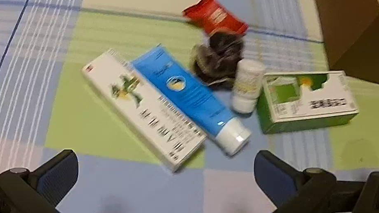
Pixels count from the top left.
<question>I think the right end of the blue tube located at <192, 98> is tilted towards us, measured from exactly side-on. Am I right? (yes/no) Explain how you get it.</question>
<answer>Ends: right <242, 147>; left <141, 50>
Axis, left to right (right, down, forward): (0.65, 0.63, -0.43)
Result: Yes.</answer>
